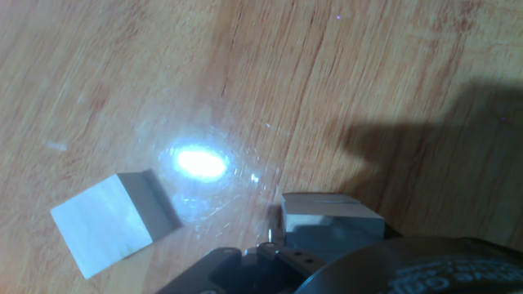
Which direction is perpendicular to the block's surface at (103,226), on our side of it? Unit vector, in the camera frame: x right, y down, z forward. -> [-0.01, -0.04, -1.00]
